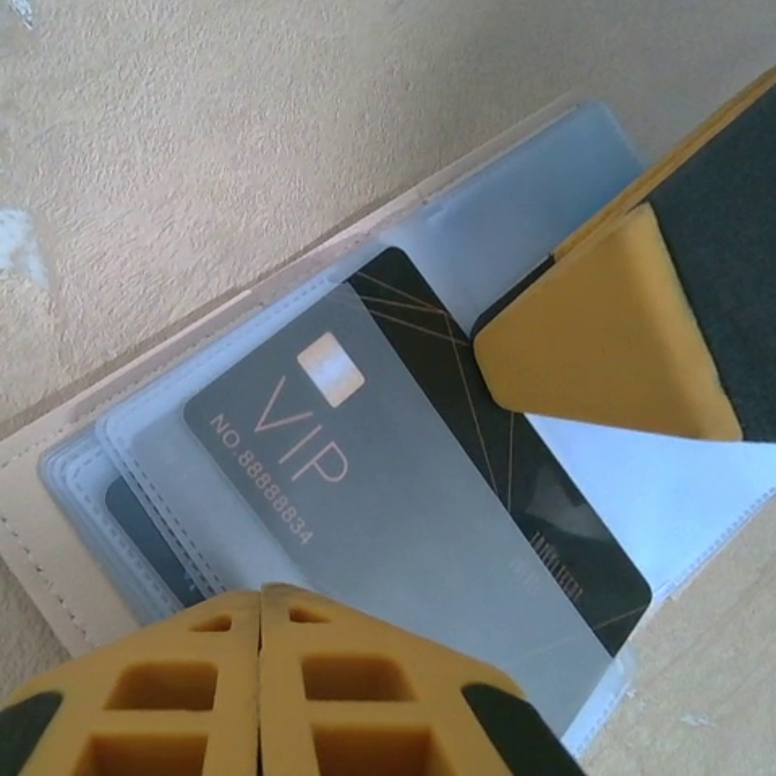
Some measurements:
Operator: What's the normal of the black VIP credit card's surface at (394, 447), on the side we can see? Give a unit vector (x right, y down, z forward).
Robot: (0.50, -0.15, -0.86)
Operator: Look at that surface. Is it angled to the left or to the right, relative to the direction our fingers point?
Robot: to the right
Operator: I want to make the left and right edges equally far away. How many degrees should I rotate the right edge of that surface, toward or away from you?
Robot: turn it 30 degrees toward me
